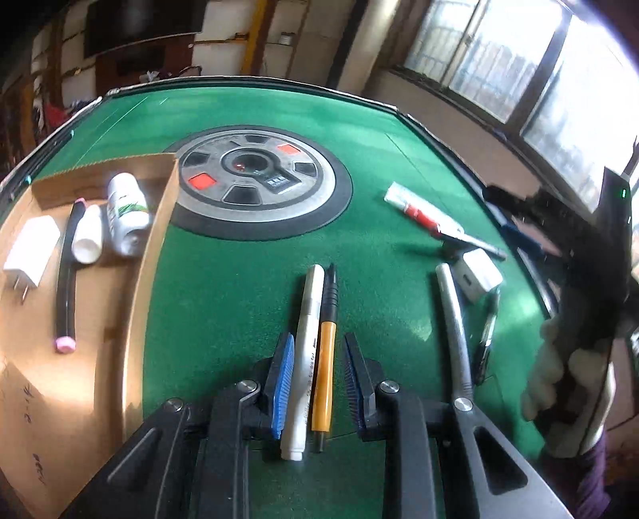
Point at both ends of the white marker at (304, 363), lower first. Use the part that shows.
(292, 460) and (316, 264)

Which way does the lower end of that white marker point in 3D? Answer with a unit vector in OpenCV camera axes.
(-0.08, 0.75, -0.66)

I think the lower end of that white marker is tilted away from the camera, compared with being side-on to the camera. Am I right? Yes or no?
No.

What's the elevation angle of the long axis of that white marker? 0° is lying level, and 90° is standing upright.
1°.

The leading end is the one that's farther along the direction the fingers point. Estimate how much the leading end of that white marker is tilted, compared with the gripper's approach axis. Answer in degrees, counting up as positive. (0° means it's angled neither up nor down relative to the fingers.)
37

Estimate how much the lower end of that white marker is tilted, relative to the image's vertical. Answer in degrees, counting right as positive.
-7

